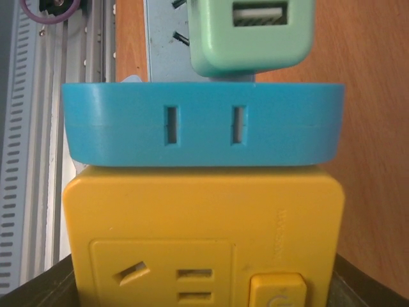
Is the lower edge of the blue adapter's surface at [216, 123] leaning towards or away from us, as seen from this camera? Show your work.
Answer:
Normal (right, down, forward): x=0.04, y=0.29, z=-0.96
Result: Away from us
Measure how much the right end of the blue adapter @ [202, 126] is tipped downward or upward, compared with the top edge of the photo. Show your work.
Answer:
Ends: right [341, 130]; left [62, 122]
Result: Downward by 2°
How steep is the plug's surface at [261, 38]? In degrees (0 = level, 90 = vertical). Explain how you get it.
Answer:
Normal (right, down, forward): x=0.11, y=0.22, z=-0.97
Up: x=-0.22, y=-0.19, z=-0.96
Result: 31°
